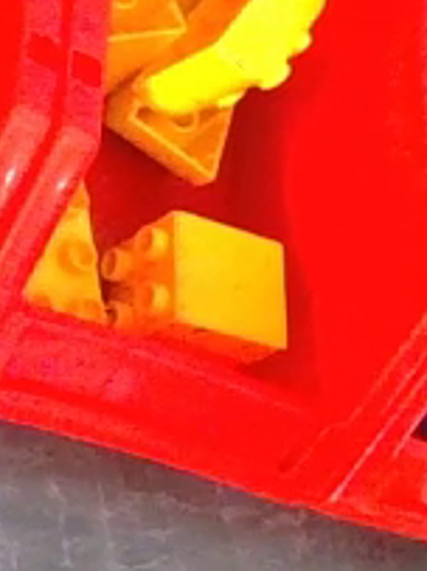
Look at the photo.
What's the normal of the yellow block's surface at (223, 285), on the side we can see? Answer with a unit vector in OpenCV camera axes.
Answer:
[0.62, -0.33, -0.71]
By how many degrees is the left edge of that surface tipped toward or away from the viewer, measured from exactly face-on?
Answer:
Toward the viewer by 41°.
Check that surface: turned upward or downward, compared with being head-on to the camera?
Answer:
Upward.
